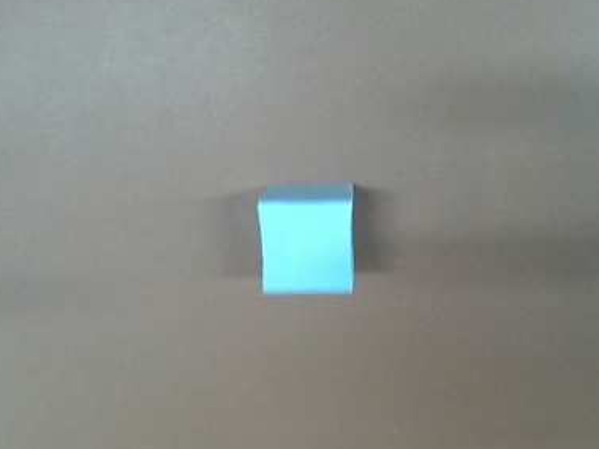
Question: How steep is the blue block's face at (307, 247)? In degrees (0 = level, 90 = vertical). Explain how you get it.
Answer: Normal (right, down, forward): (-0.06, 0.22, -0.97)
Up: (-0.08, 0.22, -0.97)
Result: 1°

